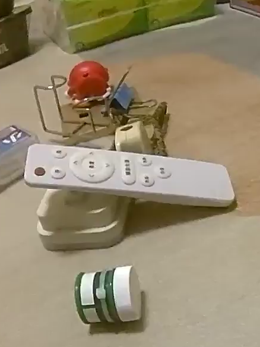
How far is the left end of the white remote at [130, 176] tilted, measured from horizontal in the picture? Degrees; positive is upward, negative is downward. 9
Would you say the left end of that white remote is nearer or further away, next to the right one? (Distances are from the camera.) nearer
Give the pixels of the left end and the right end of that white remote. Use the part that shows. [26, 161] and [235, 193]
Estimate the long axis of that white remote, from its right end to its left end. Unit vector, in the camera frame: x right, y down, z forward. x=-0.98, y=-0.16, z=-0.16
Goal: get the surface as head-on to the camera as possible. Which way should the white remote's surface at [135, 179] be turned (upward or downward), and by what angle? turn it 42° downward
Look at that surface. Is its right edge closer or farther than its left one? farther
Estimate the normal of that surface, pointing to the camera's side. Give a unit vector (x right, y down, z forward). x=0.22, y=-0.66, z=-0.72
